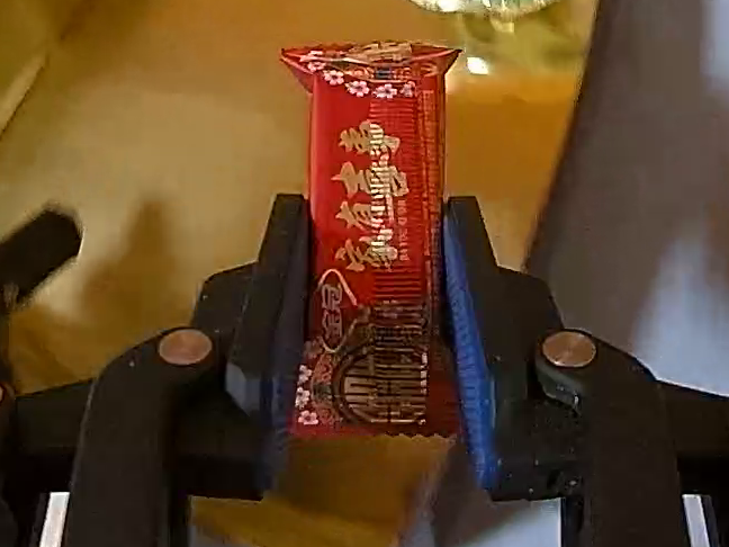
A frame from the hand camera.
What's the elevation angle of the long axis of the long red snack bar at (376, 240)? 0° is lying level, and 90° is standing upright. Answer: 8°.
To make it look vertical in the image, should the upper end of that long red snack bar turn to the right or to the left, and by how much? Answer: Turn it to the left by 2°.
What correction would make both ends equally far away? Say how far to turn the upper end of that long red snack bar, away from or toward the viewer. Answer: Turn it toward the viewer by 12°.
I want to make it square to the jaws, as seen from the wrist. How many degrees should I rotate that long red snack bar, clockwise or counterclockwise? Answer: Turn it counterclockwise by 2°.
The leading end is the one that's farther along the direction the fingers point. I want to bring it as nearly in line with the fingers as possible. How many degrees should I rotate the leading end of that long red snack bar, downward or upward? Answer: Turn it downward by 47°.
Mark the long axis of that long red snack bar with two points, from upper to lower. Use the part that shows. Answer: (381, 41) and (371, 437)
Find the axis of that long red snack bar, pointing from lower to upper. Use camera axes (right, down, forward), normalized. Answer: x=0.03, y=-0.99, z=0.14
